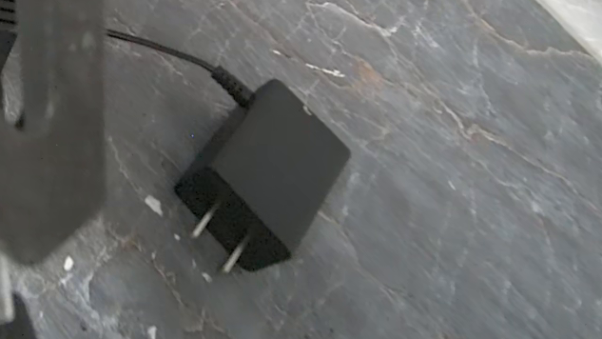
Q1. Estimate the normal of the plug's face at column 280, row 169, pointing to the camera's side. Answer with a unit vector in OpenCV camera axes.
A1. x=0.60, y=-0.34, z=-0.72

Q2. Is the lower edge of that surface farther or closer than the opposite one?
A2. Closer

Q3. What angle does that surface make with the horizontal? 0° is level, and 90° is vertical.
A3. 1°

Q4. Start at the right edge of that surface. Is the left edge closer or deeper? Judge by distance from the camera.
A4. Closer

